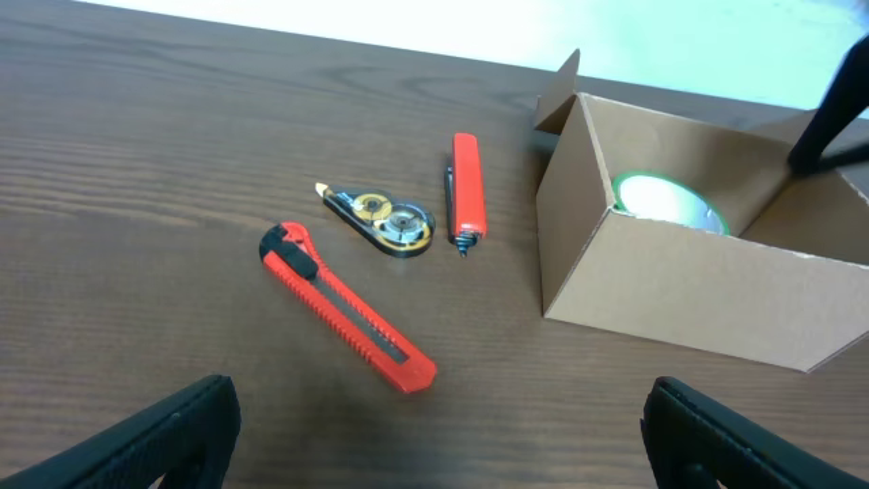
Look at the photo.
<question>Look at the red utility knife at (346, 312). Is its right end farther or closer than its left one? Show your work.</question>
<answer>Ends: right (427, 387); left (263, 235)
Axis, left to right (right, down, forward): [0.74, 0.57, -0.35]
Result: Closer.</answer>
